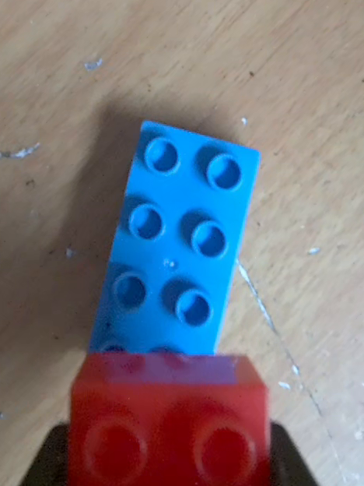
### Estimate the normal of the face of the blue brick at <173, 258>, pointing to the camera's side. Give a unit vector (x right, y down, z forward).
[0.03, 0.09, -1.00]

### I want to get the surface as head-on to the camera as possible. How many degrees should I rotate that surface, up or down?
Turn it 7° up.

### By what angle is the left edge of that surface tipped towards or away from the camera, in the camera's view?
1° towards.

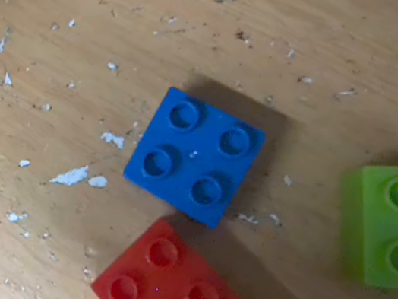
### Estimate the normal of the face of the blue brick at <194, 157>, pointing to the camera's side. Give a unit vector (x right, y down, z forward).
[0.12, -0.16, -0.98]

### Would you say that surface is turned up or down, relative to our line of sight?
Up.

